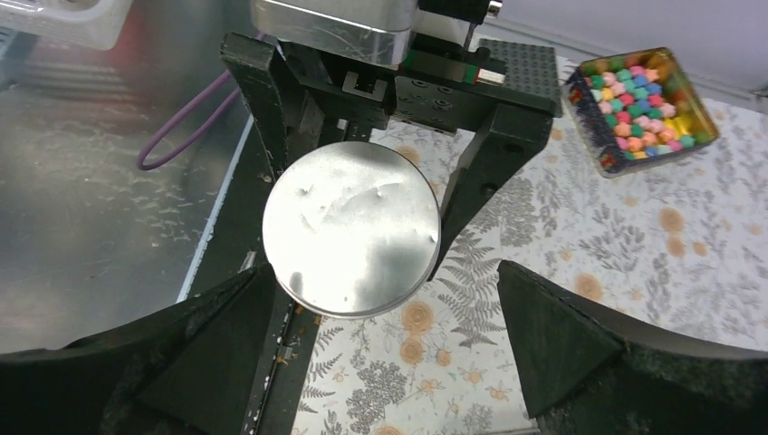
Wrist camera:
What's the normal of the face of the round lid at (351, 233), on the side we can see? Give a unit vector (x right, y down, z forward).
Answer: [0.03, -0.30, -0.95]
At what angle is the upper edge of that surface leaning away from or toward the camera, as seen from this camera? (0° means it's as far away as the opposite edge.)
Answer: 15° away.
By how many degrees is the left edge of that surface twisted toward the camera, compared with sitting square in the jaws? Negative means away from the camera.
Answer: 3
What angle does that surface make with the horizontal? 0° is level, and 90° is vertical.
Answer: 5°.
